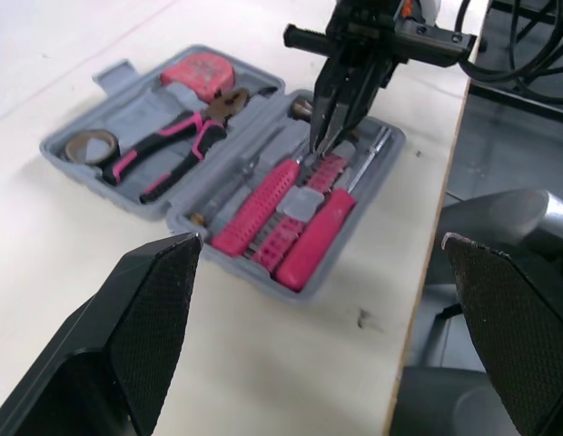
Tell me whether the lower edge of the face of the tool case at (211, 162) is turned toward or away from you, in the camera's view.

toward

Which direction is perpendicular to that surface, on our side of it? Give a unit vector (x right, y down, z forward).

x=0.04, y=-0.57, z=-0.82

